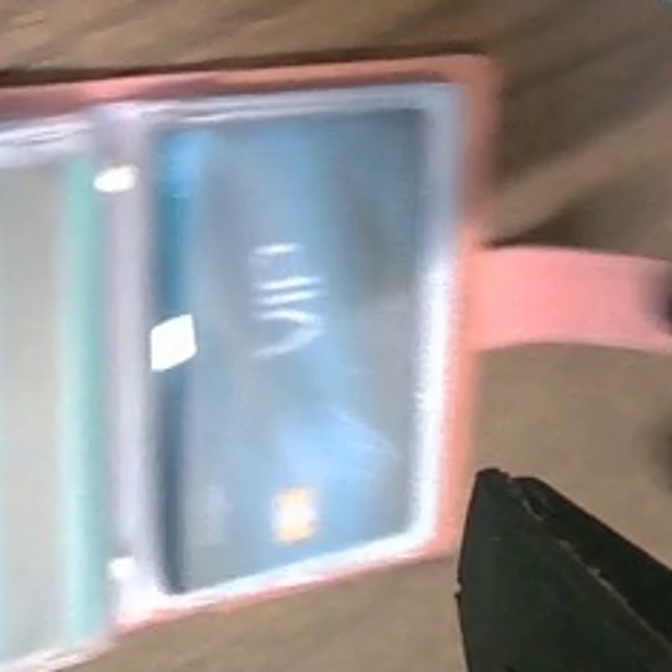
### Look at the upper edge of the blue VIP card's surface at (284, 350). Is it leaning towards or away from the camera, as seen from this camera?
Towards

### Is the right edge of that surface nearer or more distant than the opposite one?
More distant

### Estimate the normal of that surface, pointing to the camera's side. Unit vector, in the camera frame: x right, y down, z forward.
x=0.53, y=0.33, z=-0.78

